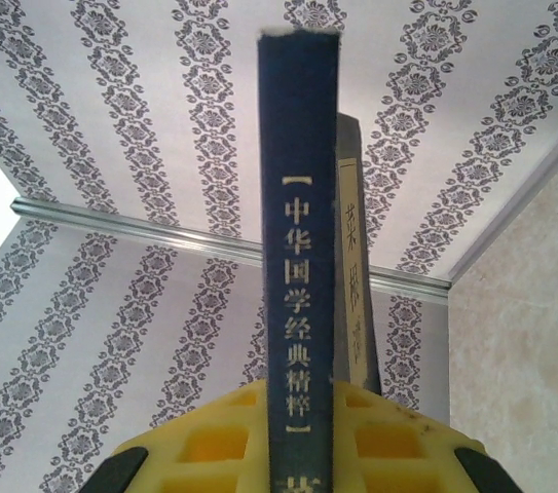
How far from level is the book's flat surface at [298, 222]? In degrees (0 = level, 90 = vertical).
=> 90 deg
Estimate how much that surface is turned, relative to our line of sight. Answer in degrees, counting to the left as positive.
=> 4
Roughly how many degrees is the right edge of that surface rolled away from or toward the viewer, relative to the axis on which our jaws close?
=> toward the viewer by 3 deg
